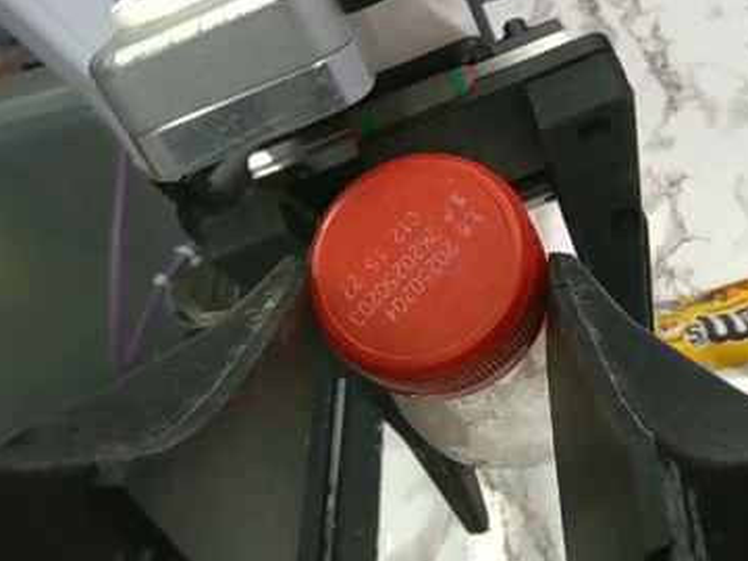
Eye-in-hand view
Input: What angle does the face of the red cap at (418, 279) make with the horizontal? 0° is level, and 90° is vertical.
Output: 16 degrees.
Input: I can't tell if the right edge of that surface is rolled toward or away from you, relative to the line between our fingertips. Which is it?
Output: Toward.
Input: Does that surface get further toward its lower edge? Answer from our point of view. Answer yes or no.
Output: No.
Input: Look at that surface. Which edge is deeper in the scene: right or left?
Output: Left.
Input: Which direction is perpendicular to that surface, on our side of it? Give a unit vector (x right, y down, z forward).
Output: x=-0.30, y=-0.28, z=-0.91
